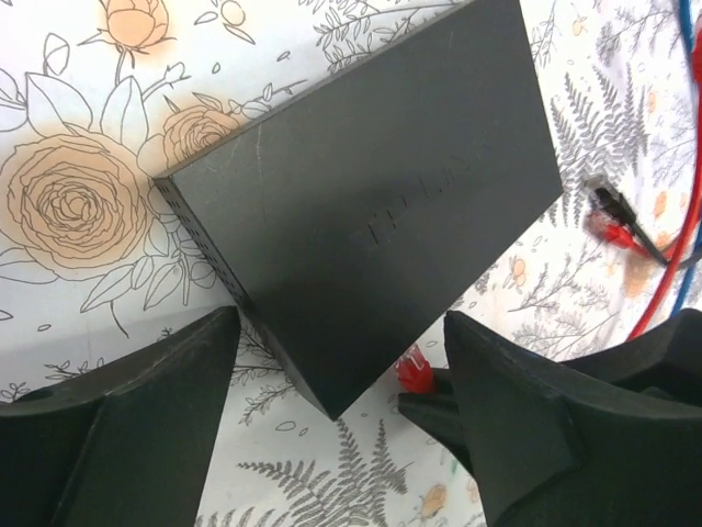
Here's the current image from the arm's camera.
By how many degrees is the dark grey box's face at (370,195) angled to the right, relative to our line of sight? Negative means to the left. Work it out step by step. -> Normal (right, down, forward): (0.56, 0.13, -0.82)
Result: 36
